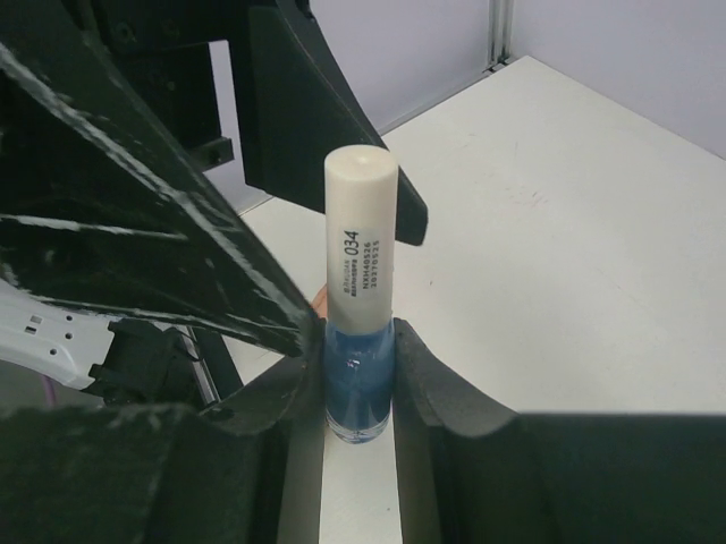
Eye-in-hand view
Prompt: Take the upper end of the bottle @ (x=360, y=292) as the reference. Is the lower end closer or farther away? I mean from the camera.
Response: farther away

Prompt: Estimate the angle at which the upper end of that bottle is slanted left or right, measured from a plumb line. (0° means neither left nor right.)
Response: right by 20°

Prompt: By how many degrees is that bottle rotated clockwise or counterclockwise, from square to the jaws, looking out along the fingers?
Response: clockwise by 1°

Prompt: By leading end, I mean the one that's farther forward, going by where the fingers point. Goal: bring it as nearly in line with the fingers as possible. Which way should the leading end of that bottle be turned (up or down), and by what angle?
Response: turn it down by 73°

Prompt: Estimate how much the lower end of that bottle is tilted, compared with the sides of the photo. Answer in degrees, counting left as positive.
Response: 0

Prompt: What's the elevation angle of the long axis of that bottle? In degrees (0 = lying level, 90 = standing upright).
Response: 64°

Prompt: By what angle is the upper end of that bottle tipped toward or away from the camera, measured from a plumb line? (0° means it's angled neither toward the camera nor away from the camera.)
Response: away by 18°

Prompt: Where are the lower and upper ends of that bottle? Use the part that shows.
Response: (x=359, y=442) and (x=361, y=145)

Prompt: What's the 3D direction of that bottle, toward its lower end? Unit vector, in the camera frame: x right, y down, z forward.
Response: x=-0.01, y=0.84, z=0.54

